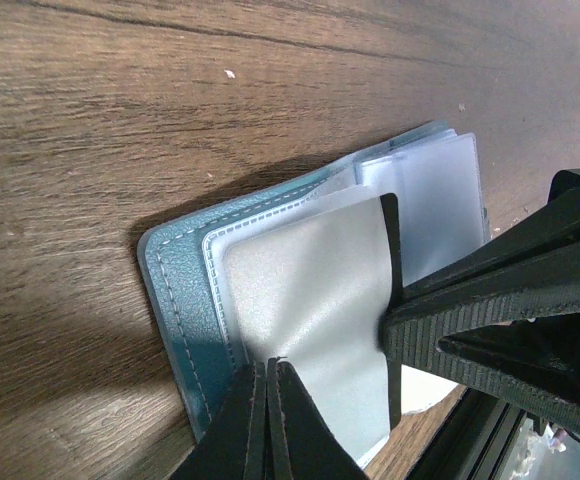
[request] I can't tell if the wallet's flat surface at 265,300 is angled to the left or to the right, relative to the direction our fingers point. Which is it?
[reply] Right.
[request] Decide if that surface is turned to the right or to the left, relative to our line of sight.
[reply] Right.
